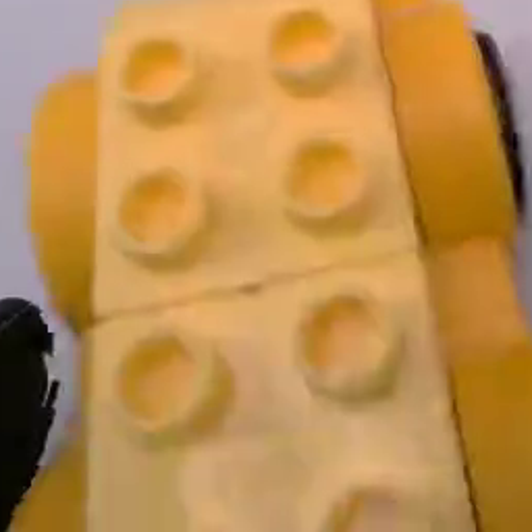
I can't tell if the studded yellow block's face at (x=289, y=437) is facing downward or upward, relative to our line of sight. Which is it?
Up.
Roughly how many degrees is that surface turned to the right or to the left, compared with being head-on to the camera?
11 degrees left.
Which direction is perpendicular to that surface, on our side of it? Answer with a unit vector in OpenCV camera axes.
(-0.21, -0.36, -0.91)
